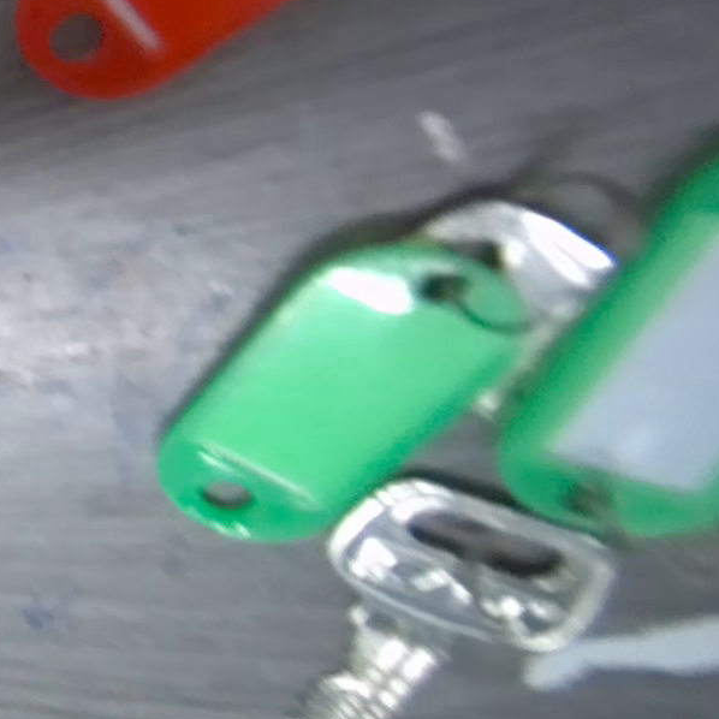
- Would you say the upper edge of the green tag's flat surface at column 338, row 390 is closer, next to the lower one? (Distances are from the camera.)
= yep
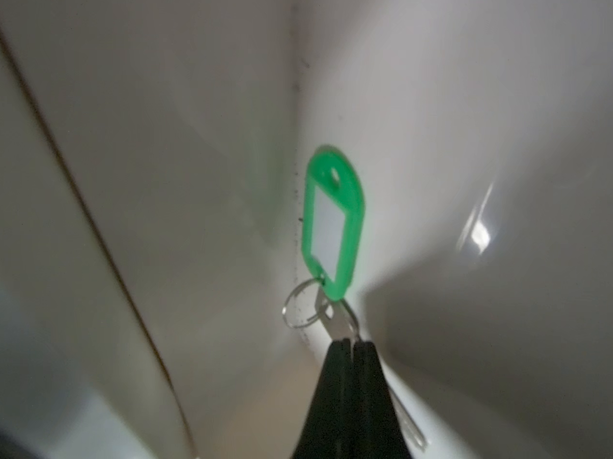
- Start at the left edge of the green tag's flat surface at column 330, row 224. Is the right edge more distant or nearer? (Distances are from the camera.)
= nearer
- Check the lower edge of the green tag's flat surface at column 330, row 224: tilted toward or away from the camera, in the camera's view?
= away
